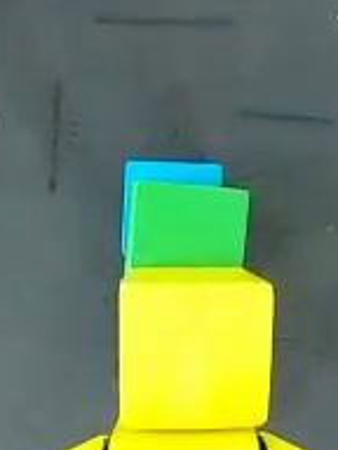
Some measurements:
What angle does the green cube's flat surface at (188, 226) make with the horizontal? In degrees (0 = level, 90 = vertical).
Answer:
4 degrees.
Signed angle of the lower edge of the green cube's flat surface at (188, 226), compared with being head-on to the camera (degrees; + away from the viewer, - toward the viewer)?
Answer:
2
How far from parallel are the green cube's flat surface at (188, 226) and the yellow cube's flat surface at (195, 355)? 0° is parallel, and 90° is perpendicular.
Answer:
2 degrees.
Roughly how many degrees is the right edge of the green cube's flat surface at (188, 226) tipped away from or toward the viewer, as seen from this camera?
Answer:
Away from the viewer by 6 degrees.
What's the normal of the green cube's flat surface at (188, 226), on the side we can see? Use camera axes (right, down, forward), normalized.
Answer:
[0.06, 0.02, -1.00]
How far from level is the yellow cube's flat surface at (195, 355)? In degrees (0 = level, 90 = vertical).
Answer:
3 degrees.
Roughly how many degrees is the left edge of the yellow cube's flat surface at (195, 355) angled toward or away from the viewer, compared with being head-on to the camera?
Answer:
Toward the viewer by 5 degrees.
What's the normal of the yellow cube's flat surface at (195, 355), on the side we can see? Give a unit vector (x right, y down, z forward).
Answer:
[0.02, 0.04, -1.00]
